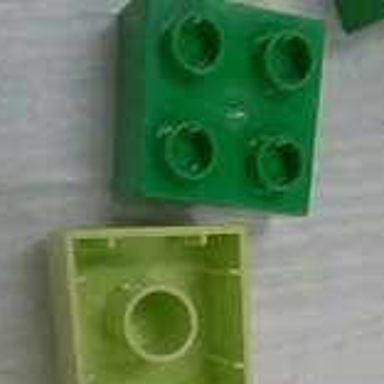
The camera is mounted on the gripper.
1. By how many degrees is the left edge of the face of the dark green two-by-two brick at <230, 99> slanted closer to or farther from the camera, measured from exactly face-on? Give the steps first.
Normal (right, down, forward): (0.27, -0.05, -0.96)
Result: 18 degrees closer
